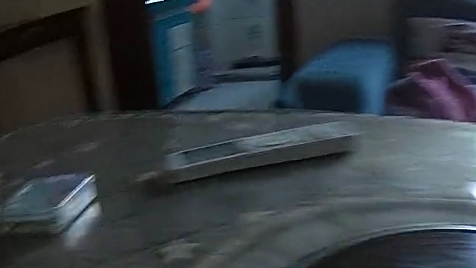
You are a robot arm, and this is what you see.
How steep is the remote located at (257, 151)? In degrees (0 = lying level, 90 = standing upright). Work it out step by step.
Ends: right (357, 134); left (157, 171)
Axis, left to right (right, down, forward): x=0.98, y=-0.17, z=0.12
Up: x=-0.11, y=-0.94, z=-0.32
Result: 1 degree
